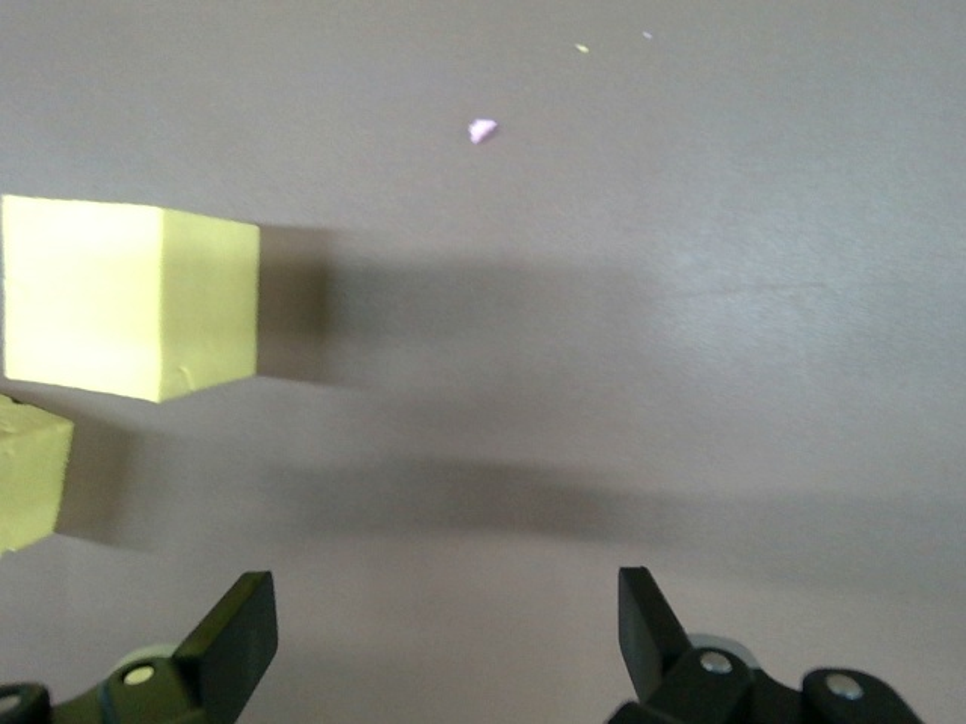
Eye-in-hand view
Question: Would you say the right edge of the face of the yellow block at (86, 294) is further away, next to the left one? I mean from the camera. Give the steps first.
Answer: Normal (right, down, forward): [-0.17, 0.11, -0.98]
Result: Nope.

